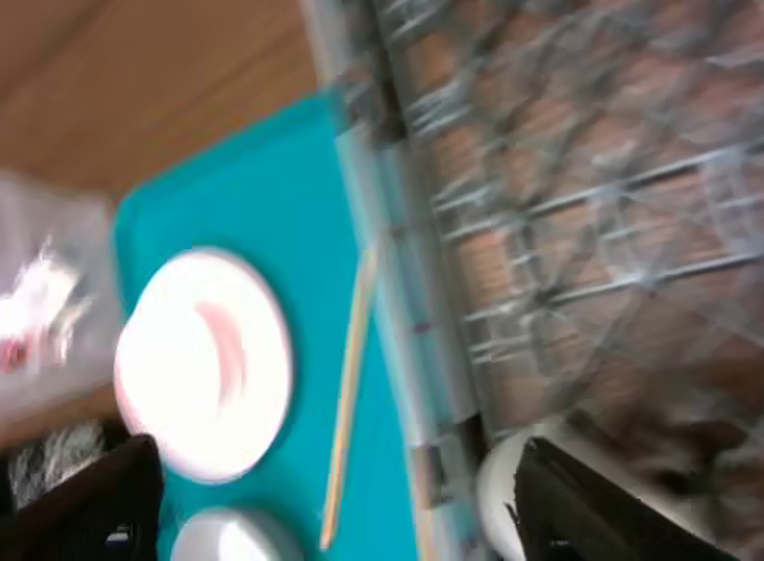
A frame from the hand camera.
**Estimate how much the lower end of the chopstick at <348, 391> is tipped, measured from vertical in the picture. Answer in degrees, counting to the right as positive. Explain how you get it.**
Ends: lower <325, 551>; upper <368, 249>
Result: -8

